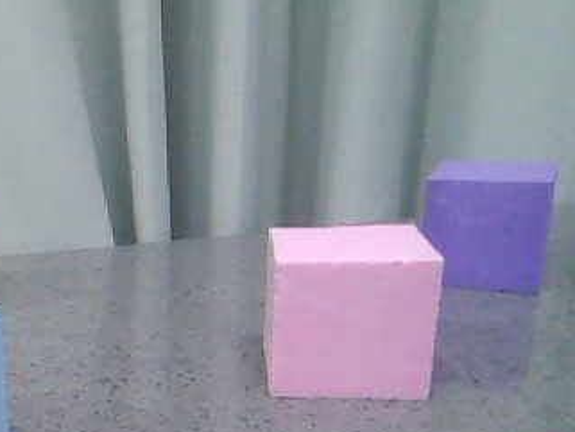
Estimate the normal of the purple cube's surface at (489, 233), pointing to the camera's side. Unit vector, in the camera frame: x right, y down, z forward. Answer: [-0.26, 0.22, -0.94]
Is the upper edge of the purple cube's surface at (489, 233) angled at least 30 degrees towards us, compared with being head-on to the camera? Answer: no
